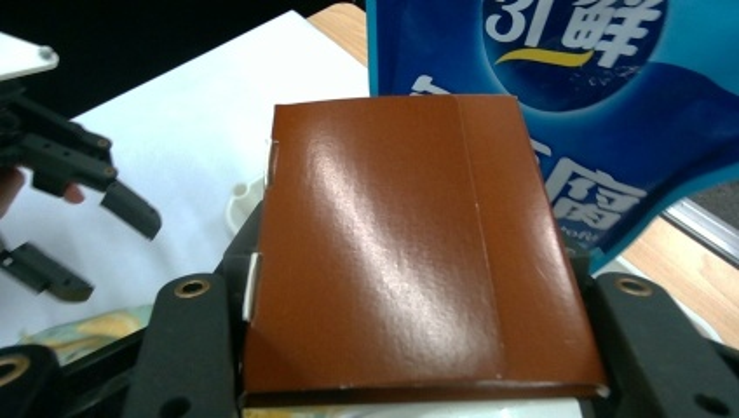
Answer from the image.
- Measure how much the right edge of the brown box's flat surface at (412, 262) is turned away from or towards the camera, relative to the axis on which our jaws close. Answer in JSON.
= {"direction": "towards", "degrees": 2}
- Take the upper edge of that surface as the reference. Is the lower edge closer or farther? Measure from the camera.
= closer
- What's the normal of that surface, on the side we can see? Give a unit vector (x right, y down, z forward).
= (-0.03, -0.52, -0.85)
